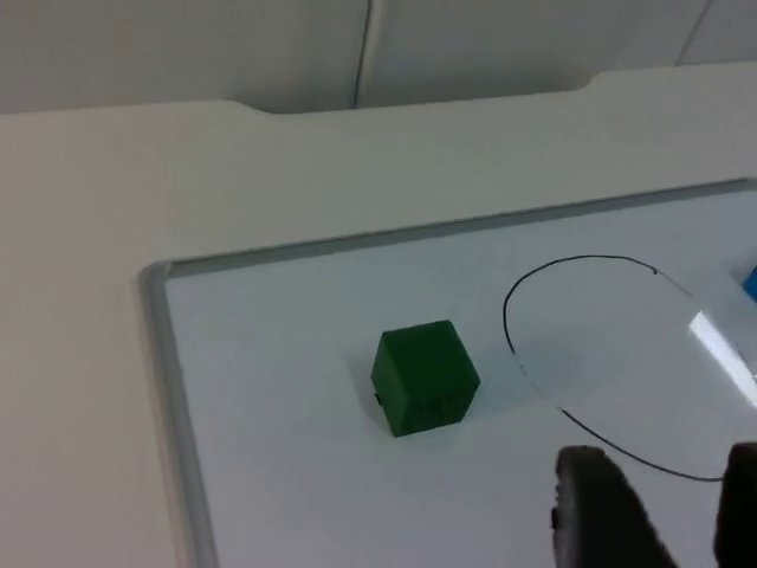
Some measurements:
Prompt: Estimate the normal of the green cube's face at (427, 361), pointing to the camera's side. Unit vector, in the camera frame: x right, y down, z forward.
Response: x=0.15, y=-0.63, z=-0.76

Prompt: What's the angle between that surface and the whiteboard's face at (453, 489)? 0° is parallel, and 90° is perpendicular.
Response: 3°.

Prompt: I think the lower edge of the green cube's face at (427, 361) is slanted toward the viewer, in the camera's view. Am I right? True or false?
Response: True.

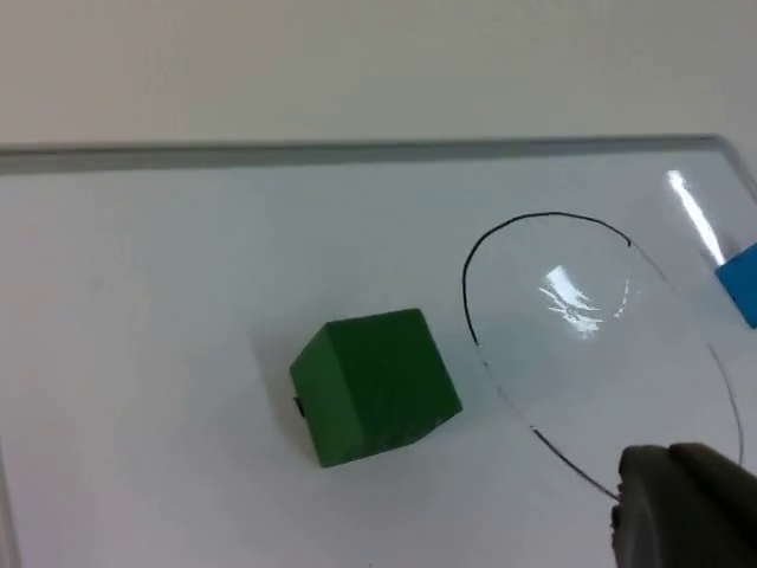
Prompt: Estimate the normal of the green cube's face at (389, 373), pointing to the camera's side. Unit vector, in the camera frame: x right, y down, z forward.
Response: x=0.39, y=-0.49, z=-0.78

